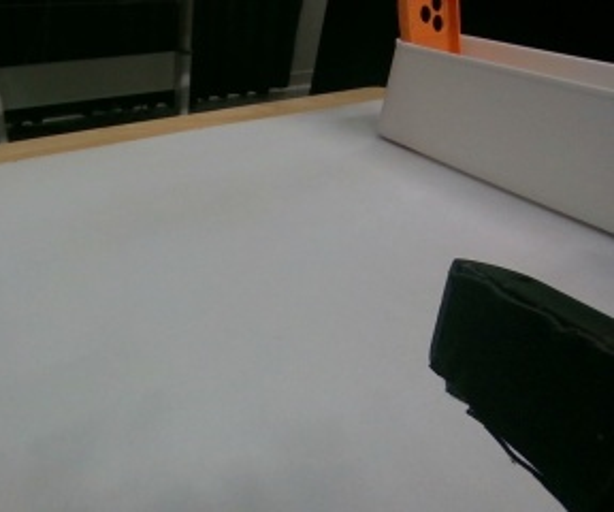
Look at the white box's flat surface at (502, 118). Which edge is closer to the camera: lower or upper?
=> upper
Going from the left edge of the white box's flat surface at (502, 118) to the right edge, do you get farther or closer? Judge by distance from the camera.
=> closer
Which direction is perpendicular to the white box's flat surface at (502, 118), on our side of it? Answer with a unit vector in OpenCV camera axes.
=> (-0.73, 0.30, -0.61)
